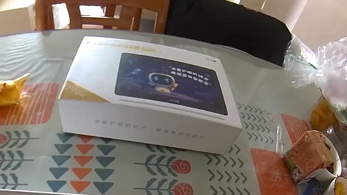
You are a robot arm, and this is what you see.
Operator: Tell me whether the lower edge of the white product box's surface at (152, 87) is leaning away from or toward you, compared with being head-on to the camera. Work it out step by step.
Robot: Normal (right, down, forward): x=0.26, y=-0.72, z=-0.64
Result: toward
